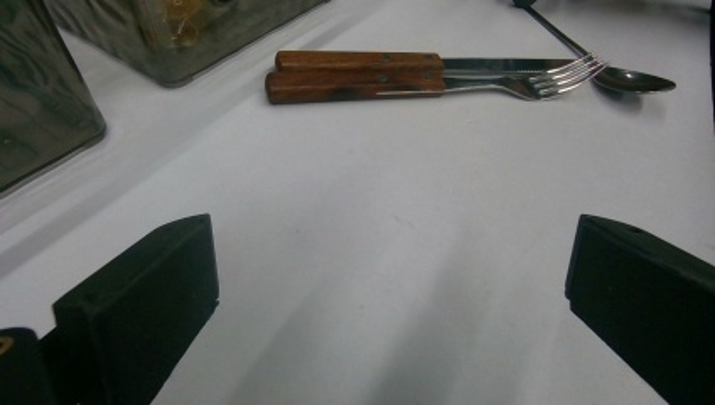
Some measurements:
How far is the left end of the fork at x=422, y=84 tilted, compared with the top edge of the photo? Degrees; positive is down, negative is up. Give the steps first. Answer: Ends: left x=265, y=85; right x=602, y=84
Result: 0
